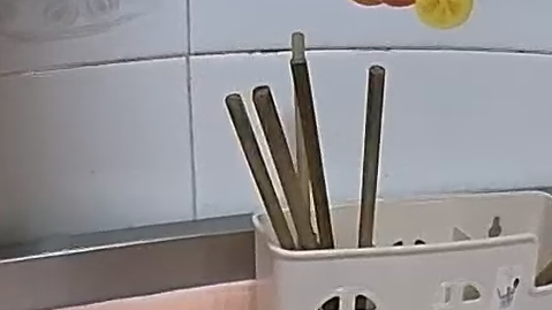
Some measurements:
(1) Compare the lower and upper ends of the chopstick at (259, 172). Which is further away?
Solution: the lower end
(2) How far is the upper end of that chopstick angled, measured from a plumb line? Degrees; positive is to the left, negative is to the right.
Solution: 17
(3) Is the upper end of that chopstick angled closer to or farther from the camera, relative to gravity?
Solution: closer
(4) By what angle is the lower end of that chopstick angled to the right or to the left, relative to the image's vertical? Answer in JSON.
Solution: {"direction": "right", "degrees": 20}
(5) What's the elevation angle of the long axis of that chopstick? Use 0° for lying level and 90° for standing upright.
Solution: 63 degrees
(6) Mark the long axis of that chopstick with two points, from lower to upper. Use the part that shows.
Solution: (288, 250) and (230, 94)
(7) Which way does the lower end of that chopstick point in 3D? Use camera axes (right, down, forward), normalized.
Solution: [0.26, 0.76, 0.59]
